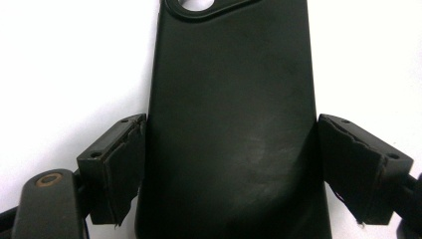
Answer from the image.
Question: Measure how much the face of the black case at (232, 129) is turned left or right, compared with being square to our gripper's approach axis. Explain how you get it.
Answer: Normal (right, down, forward): (0.01, -0.25, -0.97)
Fingers: (0.00, -0.32, 0.95)
Result: 1 deg right

